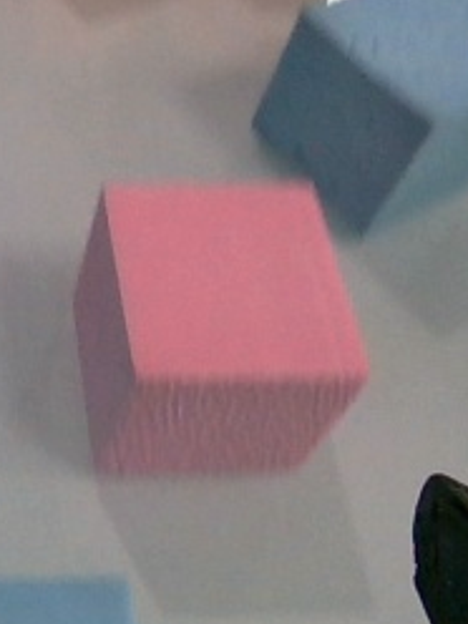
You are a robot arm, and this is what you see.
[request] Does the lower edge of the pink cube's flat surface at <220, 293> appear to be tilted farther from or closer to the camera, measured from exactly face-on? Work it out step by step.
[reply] Normal (right, down, forward): [0.26, -0.53, -0.81]
Result: closer
